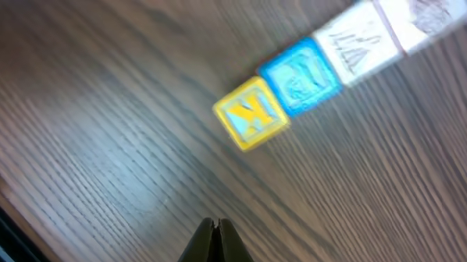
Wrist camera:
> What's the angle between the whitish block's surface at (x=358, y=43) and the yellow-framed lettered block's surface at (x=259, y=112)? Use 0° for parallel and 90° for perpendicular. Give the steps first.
Normal (right, down, forward): x=-0.06, y=0.22, z=-0.97
Other normal: x=-0.08, y=0.21, z=-0.98
Result: 1°
